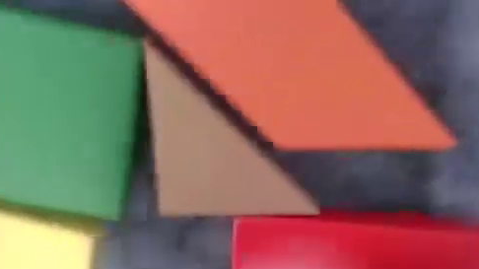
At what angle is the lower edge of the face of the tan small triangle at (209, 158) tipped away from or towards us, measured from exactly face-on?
away by 19 deg

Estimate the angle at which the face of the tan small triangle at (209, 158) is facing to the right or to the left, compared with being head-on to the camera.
left by 3 deg

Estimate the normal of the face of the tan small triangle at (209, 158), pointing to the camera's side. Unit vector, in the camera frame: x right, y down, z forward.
[0.00, 0.28, -0.96]

